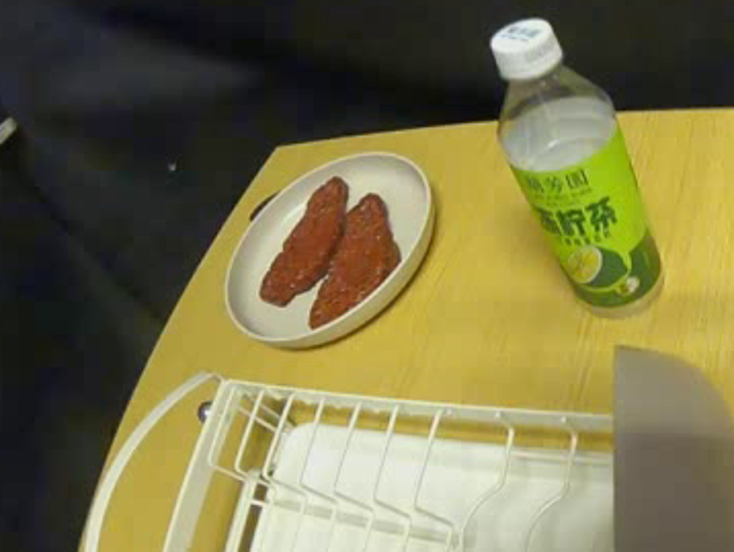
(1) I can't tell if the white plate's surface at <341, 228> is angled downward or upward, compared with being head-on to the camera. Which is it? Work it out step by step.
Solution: Normal (right, down, forward): [-0.52, -0.54, -0.66]
Result: upward
